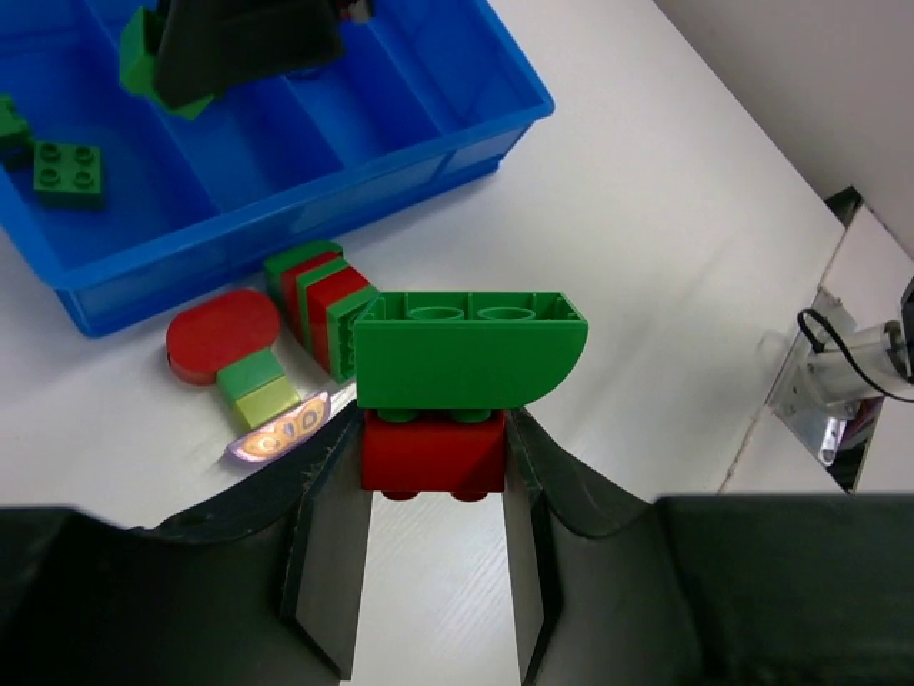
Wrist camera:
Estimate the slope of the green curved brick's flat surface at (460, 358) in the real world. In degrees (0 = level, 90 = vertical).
46 degrees
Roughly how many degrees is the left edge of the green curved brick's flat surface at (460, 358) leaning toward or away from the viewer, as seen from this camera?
0 degrees
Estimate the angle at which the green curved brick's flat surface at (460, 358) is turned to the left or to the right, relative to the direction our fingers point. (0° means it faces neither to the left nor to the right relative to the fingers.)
0 degrees
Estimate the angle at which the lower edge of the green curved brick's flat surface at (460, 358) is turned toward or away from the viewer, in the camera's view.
away by 22 degrees
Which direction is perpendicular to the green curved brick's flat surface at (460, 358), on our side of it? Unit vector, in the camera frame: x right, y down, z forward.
x=0.00, y=0.34, z=-0.94
